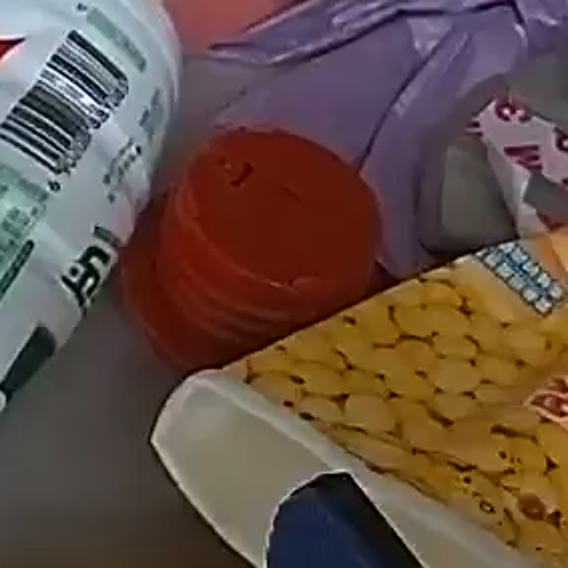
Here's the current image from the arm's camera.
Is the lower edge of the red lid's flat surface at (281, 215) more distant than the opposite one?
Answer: No.
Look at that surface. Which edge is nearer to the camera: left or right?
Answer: Left.
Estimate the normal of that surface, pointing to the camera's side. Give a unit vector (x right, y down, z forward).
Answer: [0.34, -0.55, -0.76]
